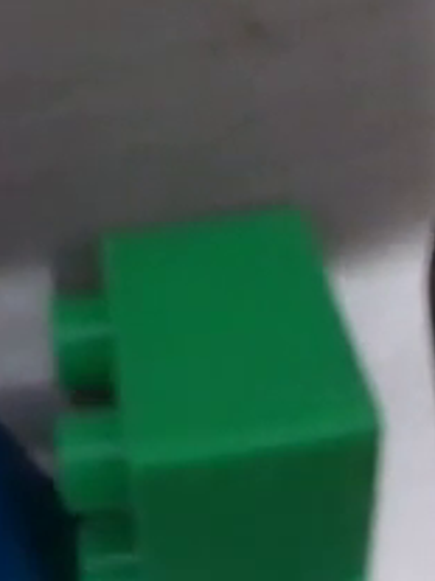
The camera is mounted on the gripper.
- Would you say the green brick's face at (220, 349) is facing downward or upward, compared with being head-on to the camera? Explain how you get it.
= Normal (right, down, forward): x=-0.10, y=-0.79, z=-0.61
Result: upward
